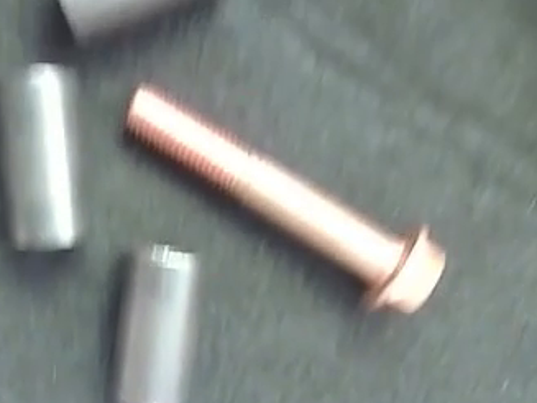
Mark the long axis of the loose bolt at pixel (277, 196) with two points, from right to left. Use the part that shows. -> (430, 293) and (128, 101)
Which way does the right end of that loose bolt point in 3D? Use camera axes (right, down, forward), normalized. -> [0.84, 0.54, 0.11]
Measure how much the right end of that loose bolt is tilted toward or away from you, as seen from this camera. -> away by 7°
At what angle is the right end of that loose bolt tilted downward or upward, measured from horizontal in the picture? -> down by 32°
